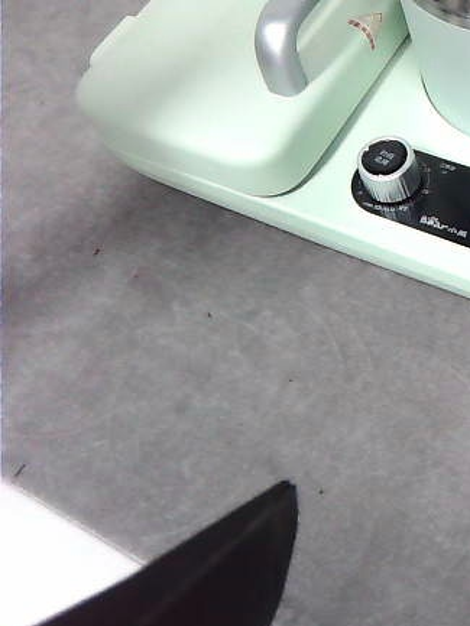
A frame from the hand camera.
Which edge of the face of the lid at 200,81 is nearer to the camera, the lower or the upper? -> the lower edge
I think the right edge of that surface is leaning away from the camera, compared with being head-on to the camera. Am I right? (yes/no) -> no
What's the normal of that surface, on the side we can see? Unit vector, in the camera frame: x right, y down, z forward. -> x=-0.43, y=-0.44, z=-0.79
